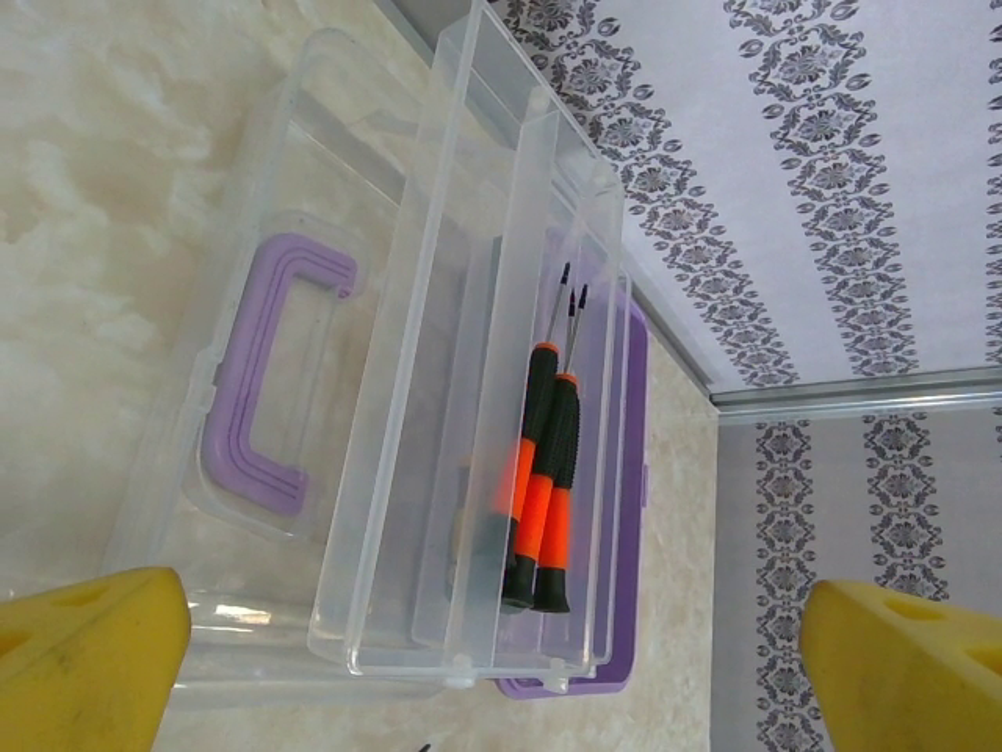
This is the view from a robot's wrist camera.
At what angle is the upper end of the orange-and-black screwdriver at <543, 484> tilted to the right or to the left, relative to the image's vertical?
right by 14 degrees

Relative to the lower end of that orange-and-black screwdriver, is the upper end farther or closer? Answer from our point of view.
farther

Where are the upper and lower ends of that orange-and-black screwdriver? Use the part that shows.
<572, 369> and <512, 606>

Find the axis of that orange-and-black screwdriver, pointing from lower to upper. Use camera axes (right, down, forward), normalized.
[0.27, -0.86, 0.43]

